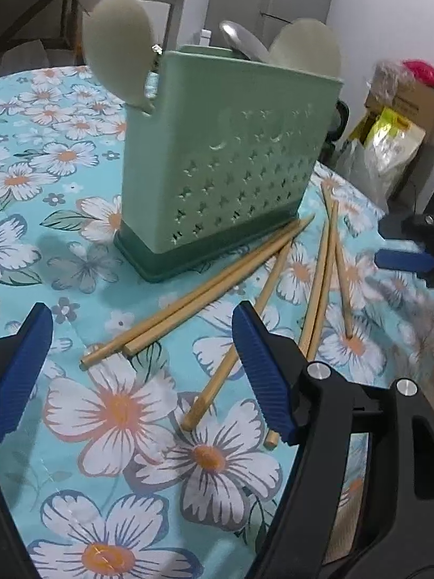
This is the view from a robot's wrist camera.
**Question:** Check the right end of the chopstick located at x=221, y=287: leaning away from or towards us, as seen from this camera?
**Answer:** Away from us.

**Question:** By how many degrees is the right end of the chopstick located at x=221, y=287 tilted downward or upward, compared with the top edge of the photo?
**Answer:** Upward by 37 degrees.

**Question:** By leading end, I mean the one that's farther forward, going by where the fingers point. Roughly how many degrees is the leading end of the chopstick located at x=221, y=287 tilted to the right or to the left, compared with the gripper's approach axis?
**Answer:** To the right by 51 degrees.

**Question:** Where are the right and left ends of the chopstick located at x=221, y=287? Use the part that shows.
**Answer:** x=312, y=214 and x=124, y=353

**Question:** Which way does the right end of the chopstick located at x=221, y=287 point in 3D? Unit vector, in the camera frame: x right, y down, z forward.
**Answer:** x=0.62, y=-0.45, z=0.65

